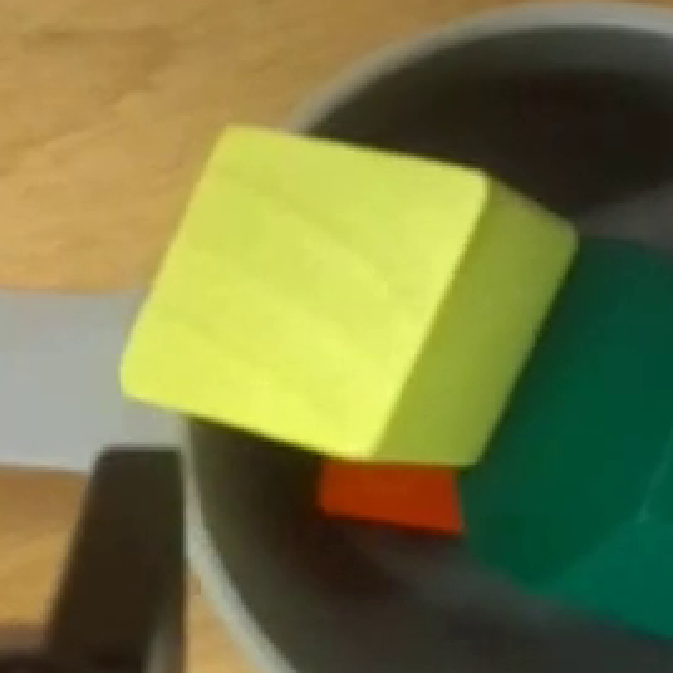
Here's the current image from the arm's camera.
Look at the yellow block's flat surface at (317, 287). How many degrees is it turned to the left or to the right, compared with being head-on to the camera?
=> 17 deg to the left
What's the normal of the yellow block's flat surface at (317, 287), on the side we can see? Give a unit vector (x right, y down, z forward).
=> (-0.29, -0.12, -0.95)
